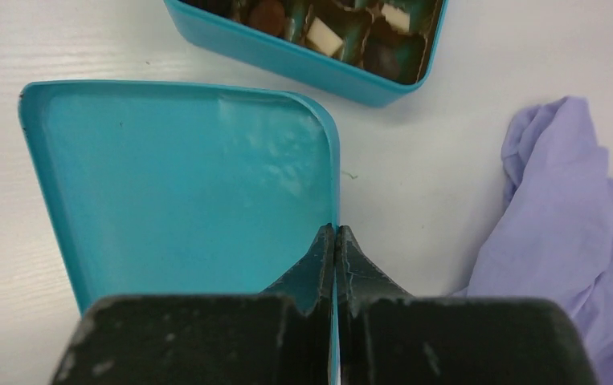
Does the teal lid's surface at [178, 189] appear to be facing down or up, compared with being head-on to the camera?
down
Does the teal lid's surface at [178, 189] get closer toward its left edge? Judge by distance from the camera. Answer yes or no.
no
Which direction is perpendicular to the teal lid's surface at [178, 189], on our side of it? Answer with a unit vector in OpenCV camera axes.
[-0.39, 0.29, -0.87]
